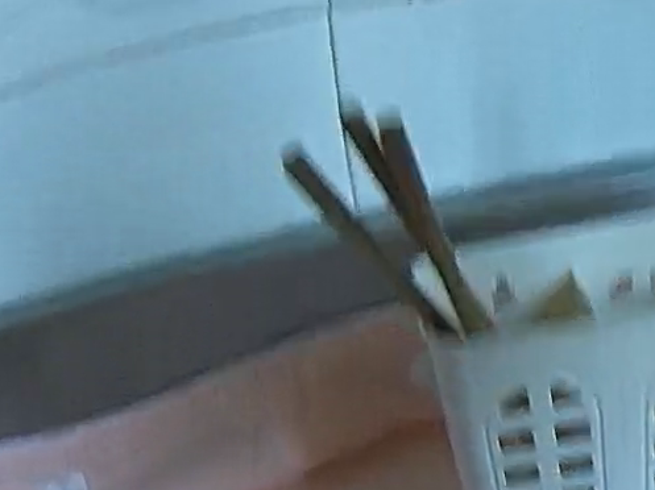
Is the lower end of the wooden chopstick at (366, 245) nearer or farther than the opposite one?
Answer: Farther
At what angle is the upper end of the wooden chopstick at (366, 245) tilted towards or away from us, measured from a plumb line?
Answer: Towards us by 16°
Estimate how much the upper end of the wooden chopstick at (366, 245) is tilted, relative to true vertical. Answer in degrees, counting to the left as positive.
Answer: 24
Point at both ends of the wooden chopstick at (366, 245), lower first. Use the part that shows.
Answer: (452, 337) and (284, 150)
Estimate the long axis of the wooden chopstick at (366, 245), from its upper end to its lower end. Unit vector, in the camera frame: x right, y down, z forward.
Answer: (0.56, 0.56, 0.62)
